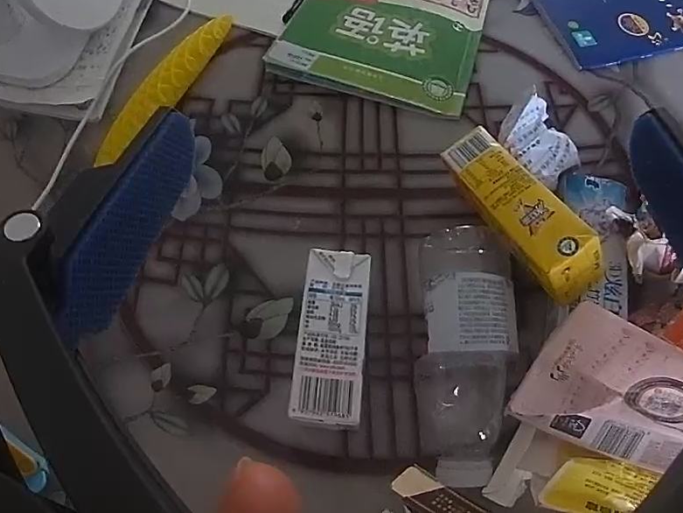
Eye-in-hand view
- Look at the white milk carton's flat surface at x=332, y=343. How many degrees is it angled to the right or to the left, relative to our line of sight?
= Left by 3 degrees.
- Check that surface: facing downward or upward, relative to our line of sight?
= Up.
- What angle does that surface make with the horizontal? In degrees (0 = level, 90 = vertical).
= 0 degrees.
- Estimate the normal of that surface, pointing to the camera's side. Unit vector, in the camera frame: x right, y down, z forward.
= x=-0.03, y=-0.39, z=-0.92
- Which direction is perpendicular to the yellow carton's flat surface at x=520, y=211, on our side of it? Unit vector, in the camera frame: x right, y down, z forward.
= x=-0.46, y=-0.48, z=-0.75
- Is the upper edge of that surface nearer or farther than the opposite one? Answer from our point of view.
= Farther.
